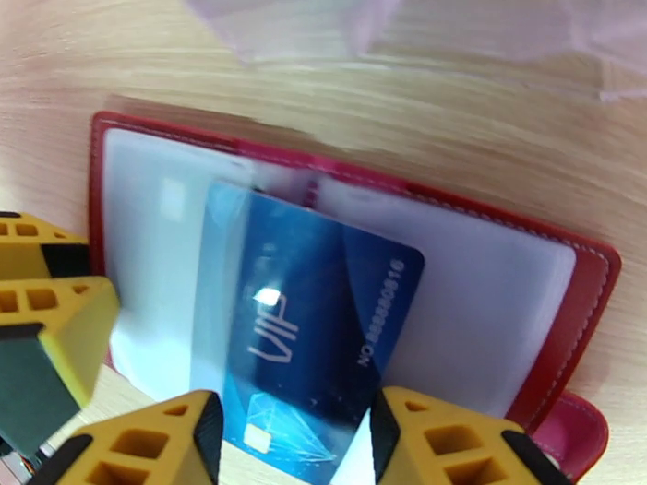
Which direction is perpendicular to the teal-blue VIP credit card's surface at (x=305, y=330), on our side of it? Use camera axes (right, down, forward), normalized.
(-0.34, 0.25, -0.91)

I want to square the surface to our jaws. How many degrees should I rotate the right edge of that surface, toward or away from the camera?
turn it away from the camera by 24 deg

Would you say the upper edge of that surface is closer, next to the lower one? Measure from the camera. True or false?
true

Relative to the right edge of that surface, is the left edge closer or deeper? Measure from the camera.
deeper

